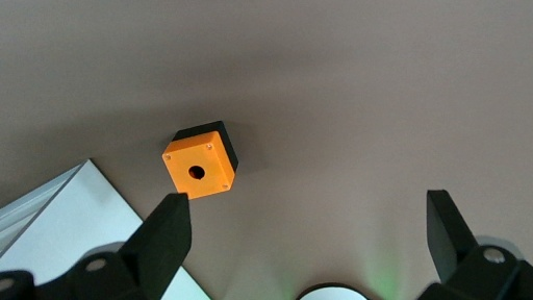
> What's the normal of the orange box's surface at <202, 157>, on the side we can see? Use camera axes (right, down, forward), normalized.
[-0.12, 0.52, -0.85]
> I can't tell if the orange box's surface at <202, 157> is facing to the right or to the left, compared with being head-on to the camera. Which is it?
left
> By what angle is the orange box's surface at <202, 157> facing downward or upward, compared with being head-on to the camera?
33° down
